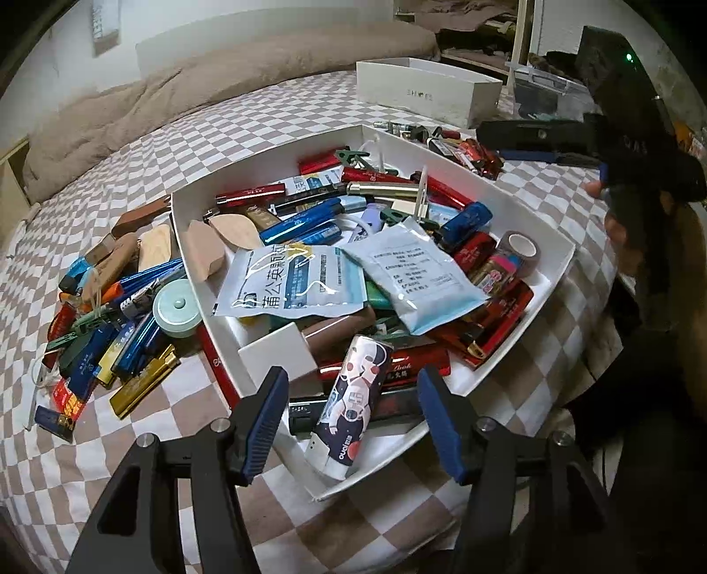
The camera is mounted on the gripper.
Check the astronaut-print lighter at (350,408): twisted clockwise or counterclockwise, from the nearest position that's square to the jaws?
clockwise

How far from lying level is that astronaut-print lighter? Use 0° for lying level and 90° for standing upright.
5°

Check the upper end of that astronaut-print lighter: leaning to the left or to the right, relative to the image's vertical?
to the right

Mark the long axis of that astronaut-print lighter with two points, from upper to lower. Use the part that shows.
(377,340) and (322,474)

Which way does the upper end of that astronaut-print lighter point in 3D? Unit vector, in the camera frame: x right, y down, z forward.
x=0.37, y=-0.79, z=0.49

